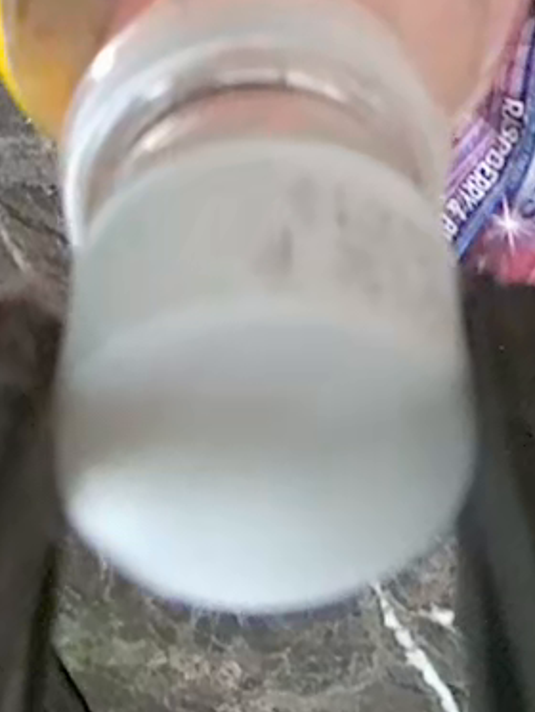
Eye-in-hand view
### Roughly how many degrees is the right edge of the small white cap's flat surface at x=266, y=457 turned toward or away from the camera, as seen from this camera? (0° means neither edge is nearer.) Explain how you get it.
Normal (right, down, forward): [0.06, 0.75, -0.66]
Result: 5° away.

